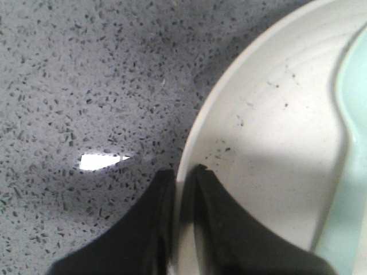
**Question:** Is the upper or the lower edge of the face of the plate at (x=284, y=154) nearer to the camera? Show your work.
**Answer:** Normal (right, down, forward): x=0.04, y=0.17, z=-0.98
Result: upper

